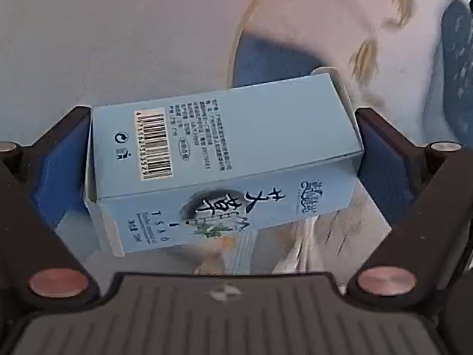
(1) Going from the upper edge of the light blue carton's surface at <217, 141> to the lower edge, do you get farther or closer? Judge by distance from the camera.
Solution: closer
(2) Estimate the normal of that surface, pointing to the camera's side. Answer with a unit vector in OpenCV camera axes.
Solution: [-0.01, -0.47, -0.88]
